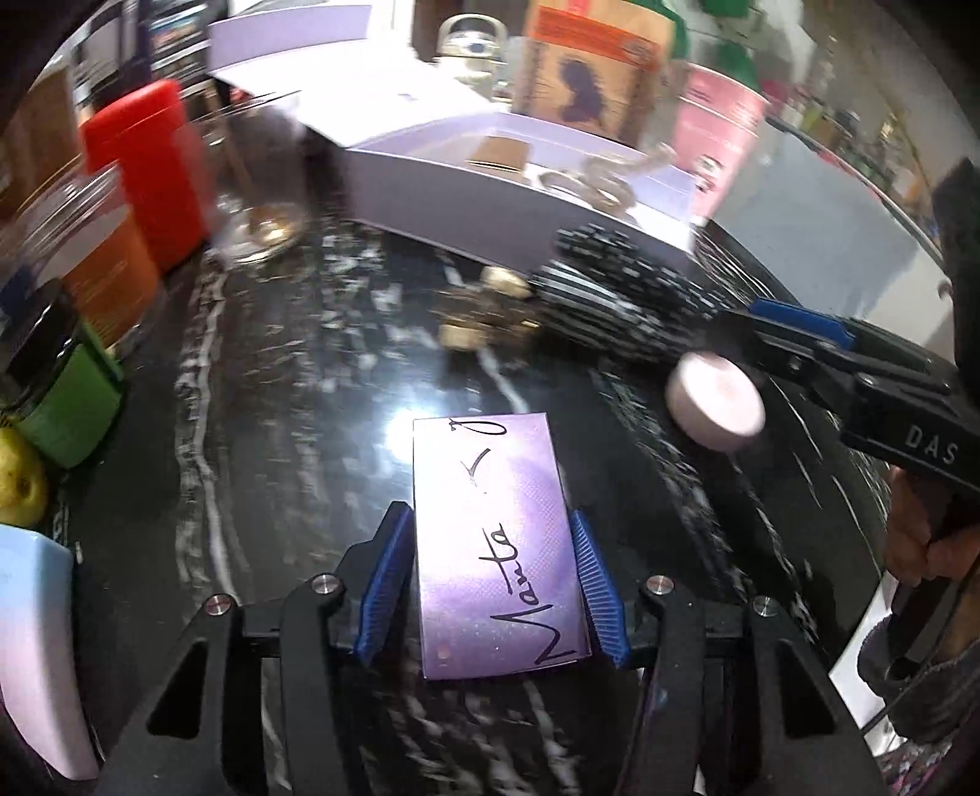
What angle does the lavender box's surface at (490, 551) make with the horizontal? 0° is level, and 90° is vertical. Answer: 4 degrees.
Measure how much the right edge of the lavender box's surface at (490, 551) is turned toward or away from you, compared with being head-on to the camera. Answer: 5 degrees away from me.
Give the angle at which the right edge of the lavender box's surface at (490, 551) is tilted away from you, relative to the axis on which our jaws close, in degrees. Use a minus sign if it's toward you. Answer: 3
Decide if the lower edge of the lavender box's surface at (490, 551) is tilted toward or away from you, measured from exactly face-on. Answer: Toward me.
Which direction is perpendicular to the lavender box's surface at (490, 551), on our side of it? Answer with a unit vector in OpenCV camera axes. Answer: [0.08, -0.63, -0.77]
